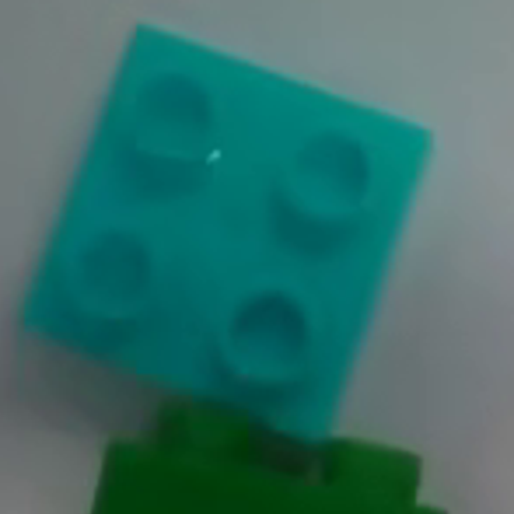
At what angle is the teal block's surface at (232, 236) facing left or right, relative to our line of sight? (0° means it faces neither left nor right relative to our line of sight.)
Left by 6°.
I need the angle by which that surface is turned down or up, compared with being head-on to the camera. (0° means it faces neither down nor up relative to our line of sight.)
Up by 7°.
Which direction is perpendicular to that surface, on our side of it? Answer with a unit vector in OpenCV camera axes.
[-0.09, -0.12, -0.99]
